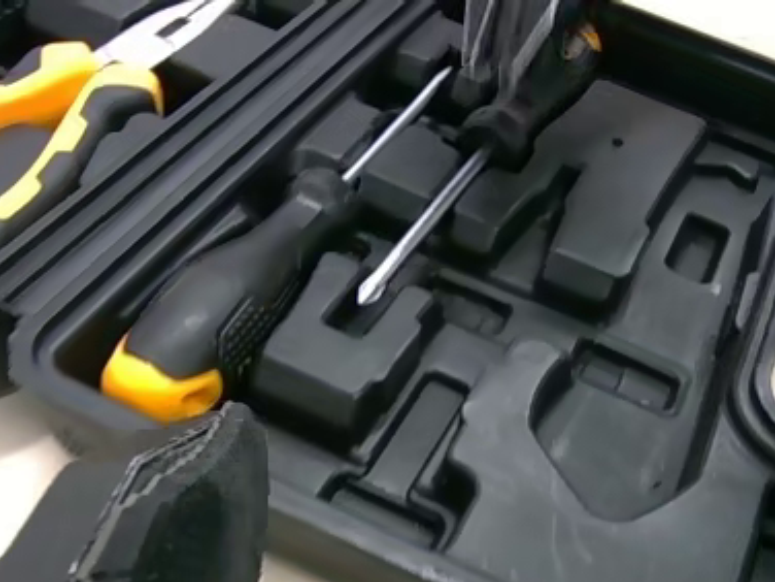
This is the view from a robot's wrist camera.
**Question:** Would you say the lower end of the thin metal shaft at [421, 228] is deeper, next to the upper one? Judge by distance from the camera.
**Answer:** No.

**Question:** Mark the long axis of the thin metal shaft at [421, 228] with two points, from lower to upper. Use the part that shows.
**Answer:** [358, 303] and [487, 150]

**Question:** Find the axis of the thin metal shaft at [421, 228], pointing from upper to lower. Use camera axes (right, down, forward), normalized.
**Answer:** x=-0.50, y=0.59, z=-0.64

